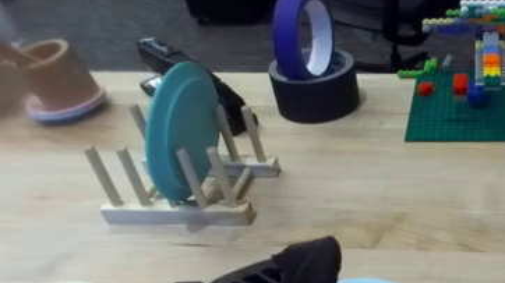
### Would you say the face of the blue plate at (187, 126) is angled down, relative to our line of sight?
yes

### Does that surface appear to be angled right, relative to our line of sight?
yes

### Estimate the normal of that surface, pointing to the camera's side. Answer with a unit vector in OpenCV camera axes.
(0.92, 0.11, -0.37)

